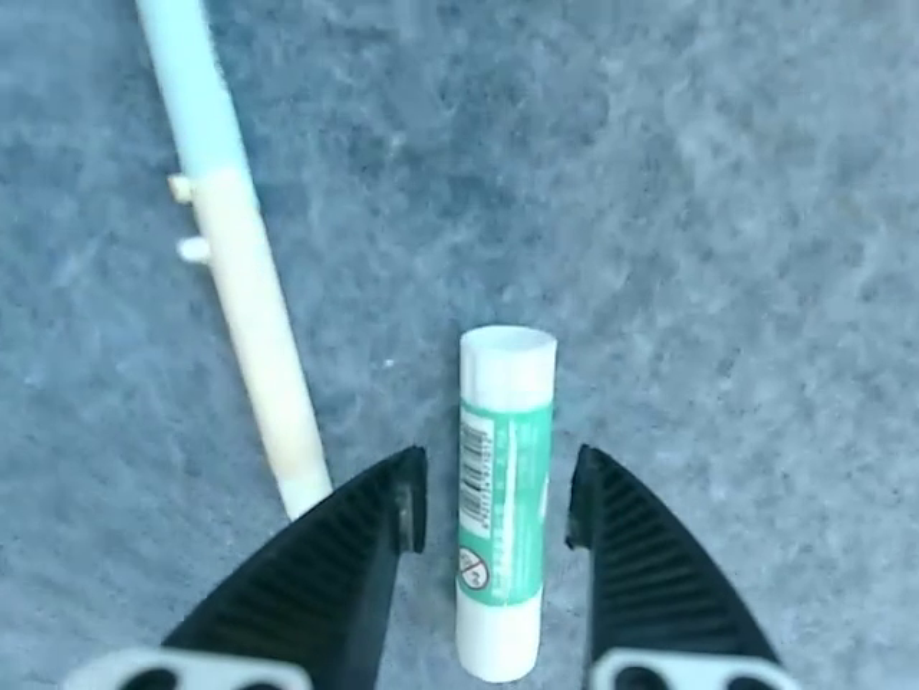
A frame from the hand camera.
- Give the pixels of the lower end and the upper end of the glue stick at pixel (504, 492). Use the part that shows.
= (498, 682) and (509, 325)
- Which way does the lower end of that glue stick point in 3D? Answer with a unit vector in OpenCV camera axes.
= [-0.01, 0.95, 0.30]
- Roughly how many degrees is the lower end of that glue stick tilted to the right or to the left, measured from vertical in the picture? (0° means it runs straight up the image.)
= To the left by 2 degrees.
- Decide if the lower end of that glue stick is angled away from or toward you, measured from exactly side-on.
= Away from me.
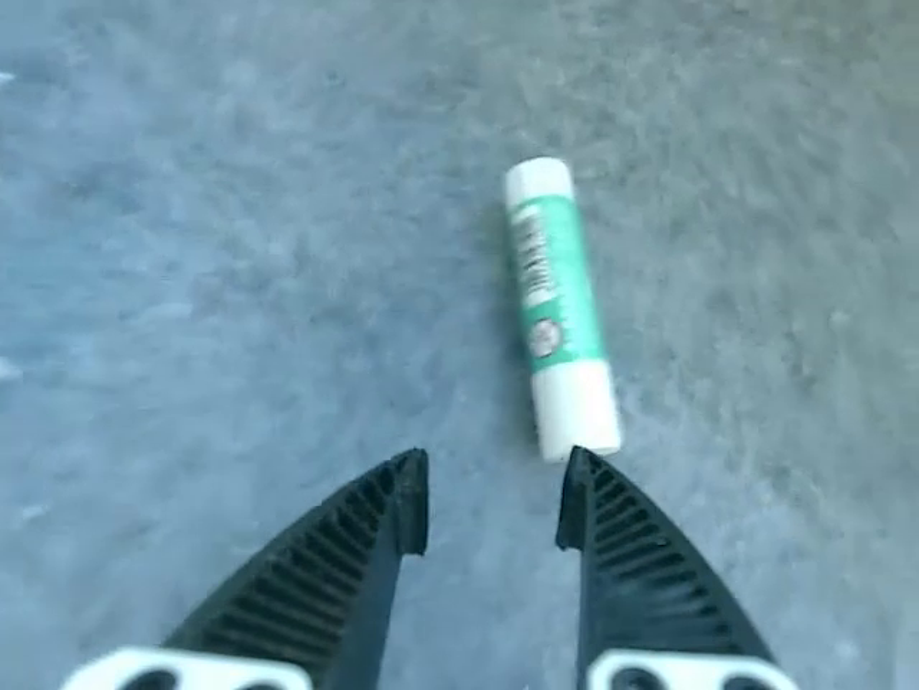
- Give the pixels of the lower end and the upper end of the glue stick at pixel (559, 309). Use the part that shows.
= (584, 457) and (533, 159)
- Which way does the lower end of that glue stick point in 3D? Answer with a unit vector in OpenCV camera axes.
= [0.10, 0.93, -0.36]
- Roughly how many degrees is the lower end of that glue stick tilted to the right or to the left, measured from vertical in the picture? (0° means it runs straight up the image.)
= To the right by 10 degrees.
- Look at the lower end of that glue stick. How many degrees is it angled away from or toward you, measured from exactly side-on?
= Toward me by 24 degrees.
